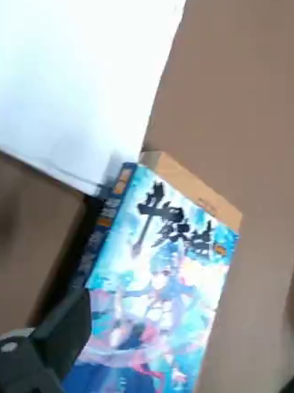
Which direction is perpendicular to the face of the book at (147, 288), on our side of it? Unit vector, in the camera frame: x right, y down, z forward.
x=0.68, y=0.11, z=-0.72

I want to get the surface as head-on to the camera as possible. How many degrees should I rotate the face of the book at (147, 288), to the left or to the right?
turn it 46 degrees left

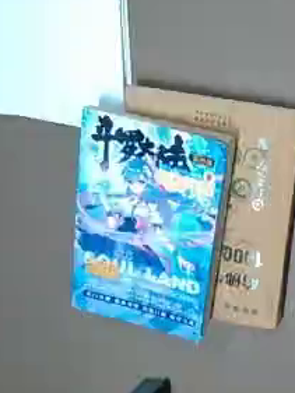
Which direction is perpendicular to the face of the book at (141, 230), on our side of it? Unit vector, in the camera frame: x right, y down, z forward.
x=-0.48, y=0.25, z=-0.84

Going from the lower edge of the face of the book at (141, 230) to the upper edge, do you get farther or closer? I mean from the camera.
closer

